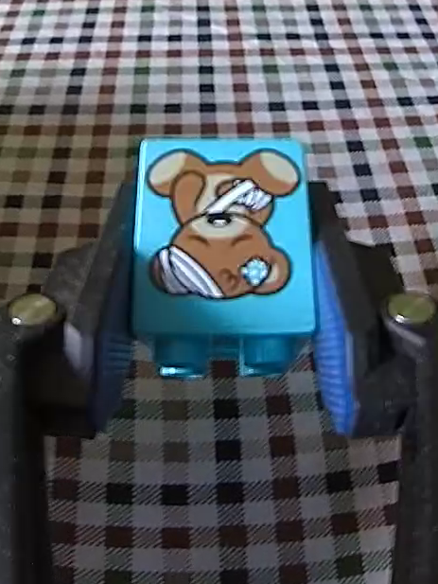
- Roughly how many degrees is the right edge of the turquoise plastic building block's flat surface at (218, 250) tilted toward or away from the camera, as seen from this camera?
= away by 1 deg
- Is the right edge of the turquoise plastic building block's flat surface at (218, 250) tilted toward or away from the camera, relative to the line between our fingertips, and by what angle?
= 0 deg
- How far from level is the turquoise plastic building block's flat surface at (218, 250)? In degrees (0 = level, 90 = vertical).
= 17 deg
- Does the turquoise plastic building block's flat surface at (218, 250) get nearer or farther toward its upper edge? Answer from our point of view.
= farther
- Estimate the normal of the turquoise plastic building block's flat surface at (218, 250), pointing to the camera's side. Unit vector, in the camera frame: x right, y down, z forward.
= x=0.01, y=-0.21, z=-0.98
